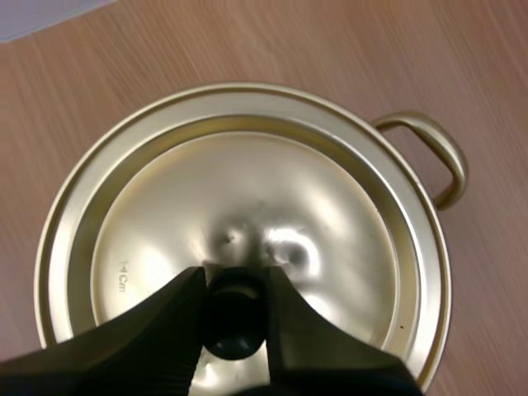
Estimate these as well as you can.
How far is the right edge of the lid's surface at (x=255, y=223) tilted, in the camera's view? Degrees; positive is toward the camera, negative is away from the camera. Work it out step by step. Normal (right, down, forward): [-0.03, 0.02, -1.00]
Result: 3
